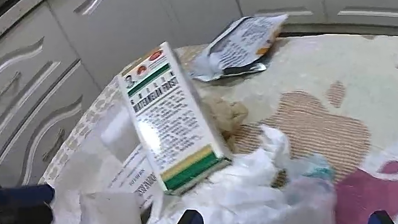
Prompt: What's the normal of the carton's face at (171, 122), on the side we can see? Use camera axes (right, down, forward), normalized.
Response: [-0.38, -0.26, -0.89]

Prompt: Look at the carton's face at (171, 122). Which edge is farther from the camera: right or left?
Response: left

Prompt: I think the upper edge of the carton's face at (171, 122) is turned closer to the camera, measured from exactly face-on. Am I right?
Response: no

